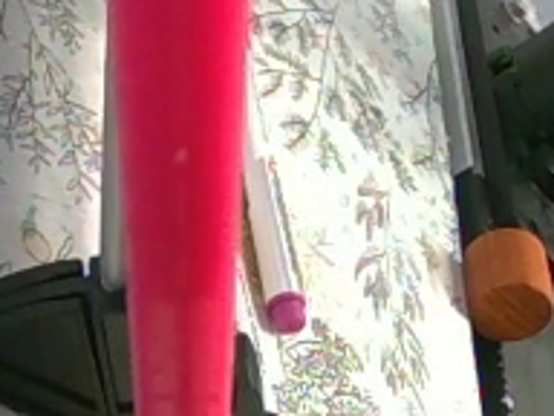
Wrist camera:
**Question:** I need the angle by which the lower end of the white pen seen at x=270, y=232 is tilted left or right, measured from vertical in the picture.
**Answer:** right by 11°

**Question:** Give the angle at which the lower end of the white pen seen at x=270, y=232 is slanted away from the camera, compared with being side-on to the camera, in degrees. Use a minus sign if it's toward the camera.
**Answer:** -39

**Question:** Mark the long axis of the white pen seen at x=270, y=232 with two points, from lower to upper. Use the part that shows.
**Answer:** x=290, y=334 and x=249, y=129

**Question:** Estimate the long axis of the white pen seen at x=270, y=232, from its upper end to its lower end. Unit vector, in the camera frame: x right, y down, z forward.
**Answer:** (0.16, 0.75, -0.64)

